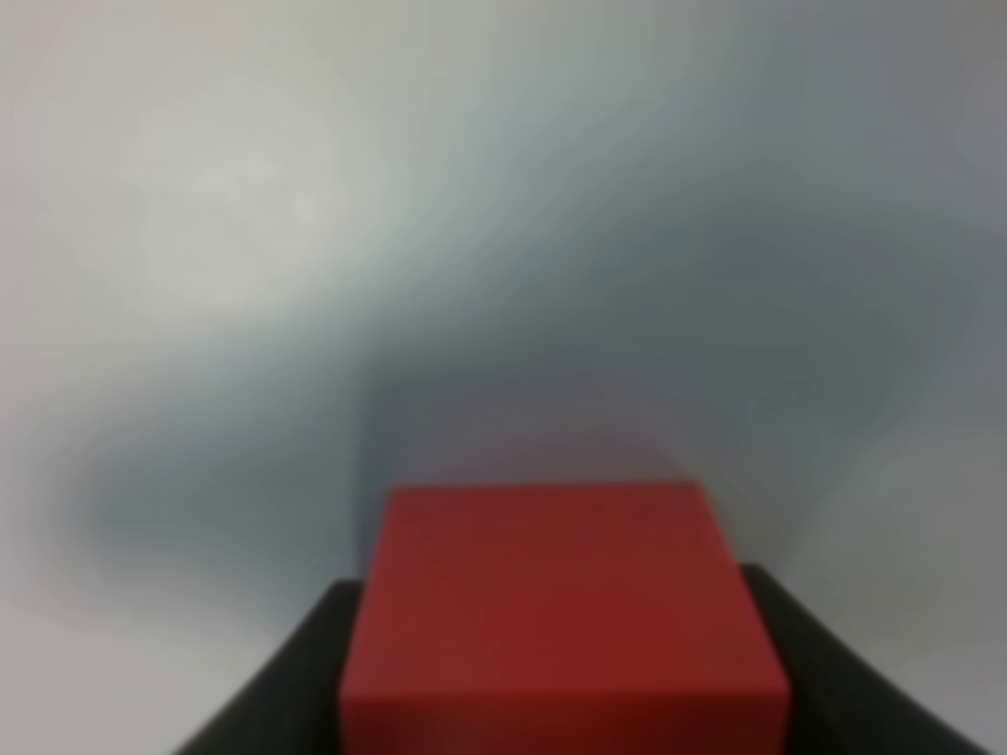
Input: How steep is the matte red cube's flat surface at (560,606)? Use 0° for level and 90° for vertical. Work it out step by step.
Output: Normal (right, down, forward): (0.00, -0.92, -0.39)
Up: (0.03, 0.35, -0.94)
Result: 87°
